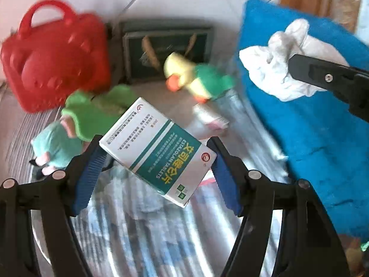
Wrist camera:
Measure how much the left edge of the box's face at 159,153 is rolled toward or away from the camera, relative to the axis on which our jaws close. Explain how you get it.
Normal (right, down, forward): (0.28, -0.20, -0.94)
Line between the fingertips: (0.98, -0.02, 0.17)
Result: 7° toward

